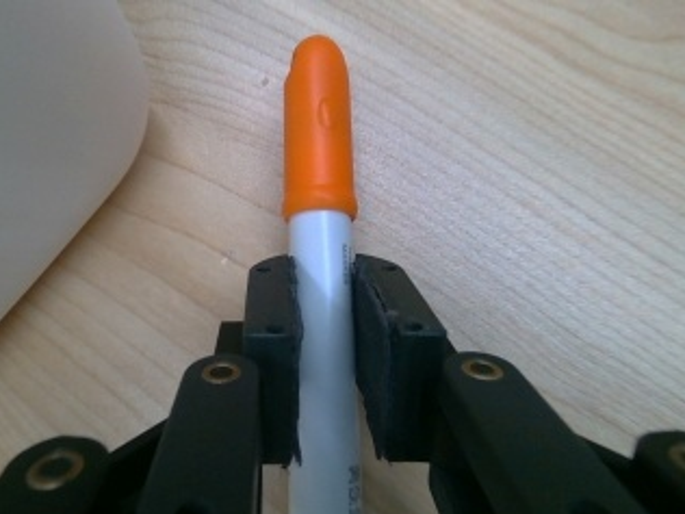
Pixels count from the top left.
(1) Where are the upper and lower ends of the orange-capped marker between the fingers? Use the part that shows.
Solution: 316,35 and 318,219
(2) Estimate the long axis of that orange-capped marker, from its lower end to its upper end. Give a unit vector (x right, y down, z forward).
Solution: (-0.02, -0.97, 0.24)
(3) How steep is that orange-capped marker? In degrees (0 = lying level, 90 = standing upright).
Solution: 0°.
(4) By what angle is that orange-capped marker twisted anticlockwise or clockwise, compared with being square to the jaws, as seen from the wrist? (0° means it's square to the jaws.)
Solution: Clockwise by 1°.
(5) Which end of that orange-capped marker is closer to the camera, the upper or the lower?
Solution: The lower end.
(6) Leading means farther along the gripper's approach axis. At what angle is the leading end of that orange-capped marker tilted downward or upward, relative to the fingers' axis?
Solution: Upward by 59°.
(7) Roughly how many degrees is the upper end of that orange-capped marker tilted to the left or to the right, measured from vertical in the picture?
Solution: 0°.
